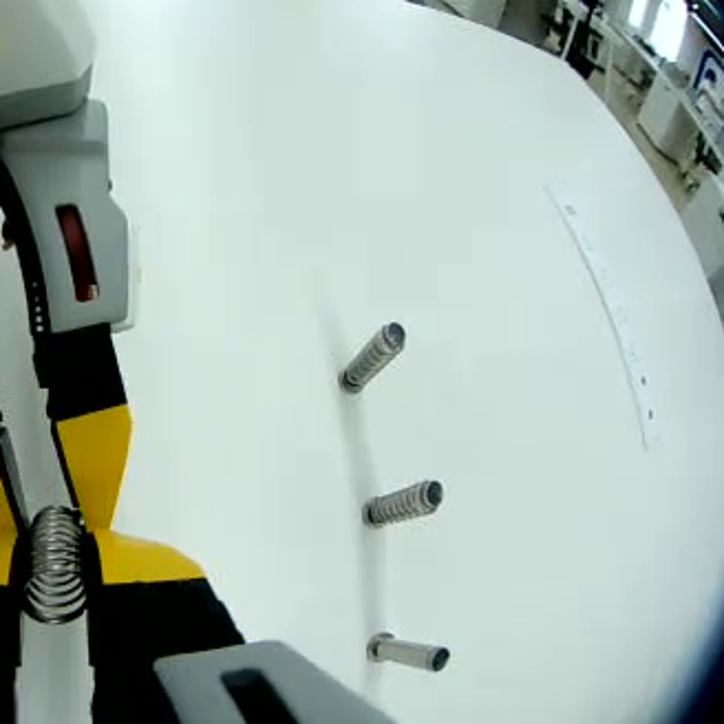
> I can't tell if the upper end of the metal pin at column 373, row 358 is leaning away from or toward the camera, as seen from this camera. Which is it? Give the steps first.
Ends: upper column 402, row 327; lower column 343, row 388
Axis, lower to upper (right, down, forward): [0.43, -0.42, -0.80]
Result: Toward
